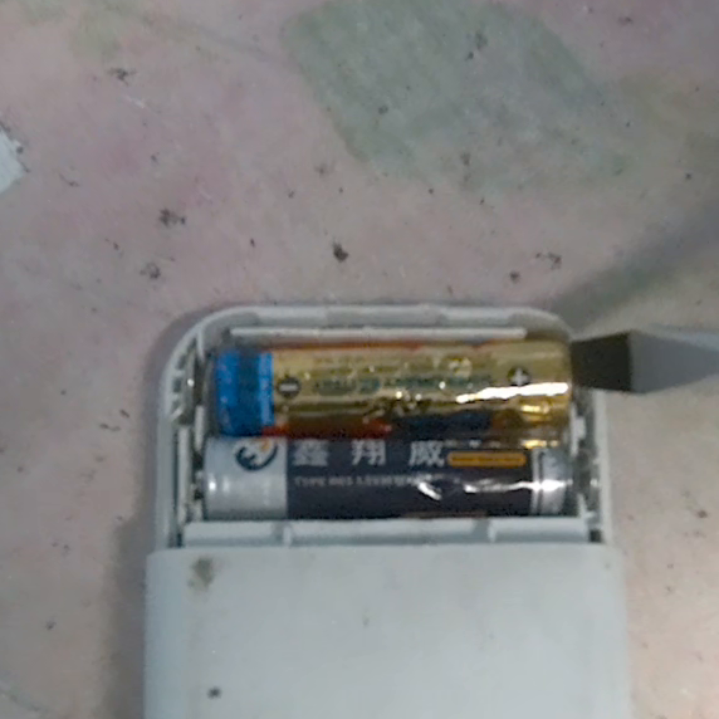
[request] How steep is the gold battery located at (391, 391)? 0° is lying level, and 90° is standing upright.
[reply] 1 degree
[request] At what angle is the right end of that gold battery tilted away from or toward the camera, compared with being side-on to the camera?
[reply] away by 4 degrees
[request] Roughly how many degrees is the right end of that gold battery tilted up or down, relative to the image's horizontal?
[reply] up by 1 degree
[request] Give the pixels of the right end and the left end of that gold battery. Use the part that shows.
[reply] (572, 387) and (210, 395)
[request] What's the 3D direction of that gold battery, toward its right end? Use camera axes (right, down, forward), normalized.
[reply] [1.00, -0.02, 0.04]
